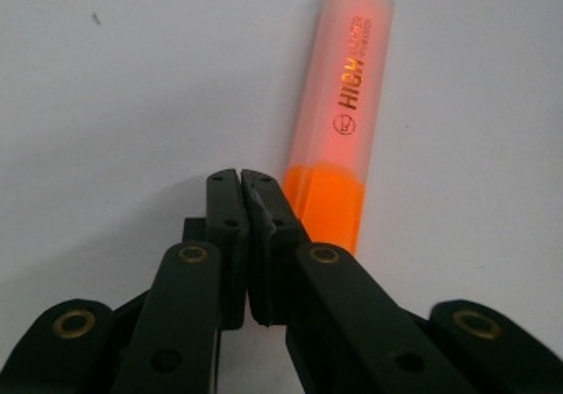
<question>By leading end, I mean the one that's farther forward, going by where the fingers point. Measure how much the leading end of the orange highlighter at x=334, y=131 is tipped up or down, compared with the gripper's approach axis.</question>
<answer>55° up</answer>
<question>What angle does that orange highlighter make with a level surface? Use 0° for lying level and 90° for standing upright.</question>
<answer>1°</answer>
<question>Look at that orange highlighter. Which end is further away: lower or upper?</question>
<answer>upper</answer>
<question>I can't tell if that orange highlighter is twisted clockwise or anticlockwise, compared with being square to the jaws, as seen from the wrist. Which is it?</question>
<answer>clockwise</answer>
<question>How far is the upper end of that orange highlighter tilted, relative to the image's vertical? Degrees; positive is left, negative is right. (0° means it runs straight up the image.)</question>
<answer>-11</answer>
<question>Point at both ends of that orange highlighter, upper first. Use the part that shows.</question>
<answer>x=360, y=0 and x=311, y=245</answer>
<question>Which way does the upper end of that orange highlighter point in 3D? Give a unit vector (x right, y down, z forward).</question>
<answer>[0.21, -0.92, 0.33]</answer>
